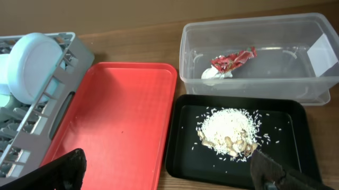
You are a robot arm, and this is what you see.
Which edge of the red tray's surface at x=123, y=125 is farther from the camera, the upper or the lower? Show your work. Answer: Normal (right, down, forward): x=-0.17, y=-0.49, z=-0.85
Result: upper
